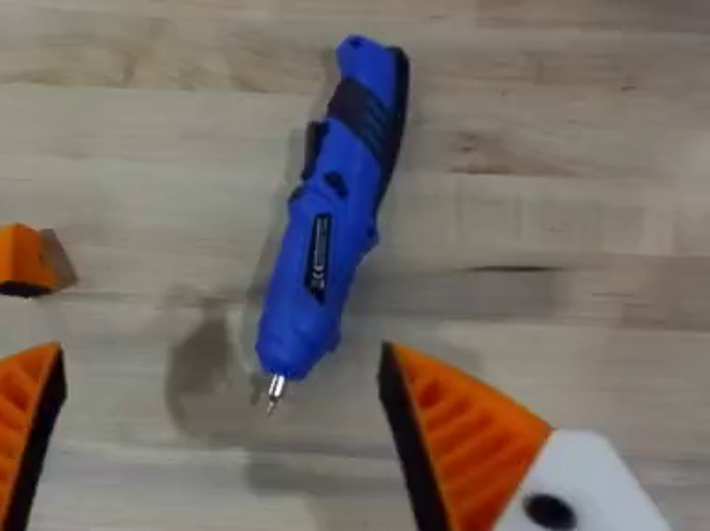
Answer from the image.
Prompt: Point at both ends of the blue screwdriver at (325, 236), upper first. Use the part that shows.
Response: (392, 44) and (265, 411)

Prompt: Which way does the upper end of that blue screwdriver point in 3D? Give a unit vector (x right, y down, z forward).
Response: (0.31, -0.94, 0.17)

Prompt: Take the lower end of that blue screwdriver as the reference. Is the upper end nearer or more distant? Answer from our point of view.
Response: More distant

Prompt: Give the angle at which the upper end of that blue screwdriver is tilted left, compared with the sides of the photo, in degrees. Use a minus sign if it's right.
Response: -19

